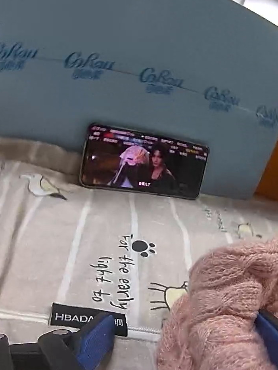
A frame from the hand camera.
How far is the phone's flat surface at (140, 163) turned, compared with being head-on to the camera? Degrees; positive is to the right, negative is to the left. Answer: 19
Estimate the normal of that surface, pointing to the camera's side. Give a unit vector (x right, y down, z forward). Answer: [0.32, 0.15, -0.94]
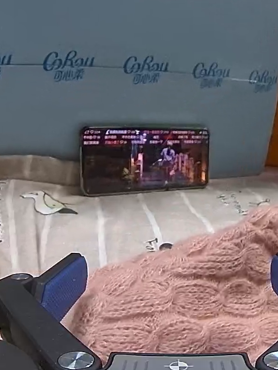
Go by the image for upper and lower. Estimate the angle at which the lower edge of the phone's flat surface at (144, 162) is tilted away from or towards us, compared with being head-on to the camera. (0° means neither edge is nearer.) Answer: Away from us by 2°.
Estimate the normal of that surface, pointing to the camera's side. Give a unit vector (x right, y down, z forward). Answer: [0.38, 0.09, -0.92]
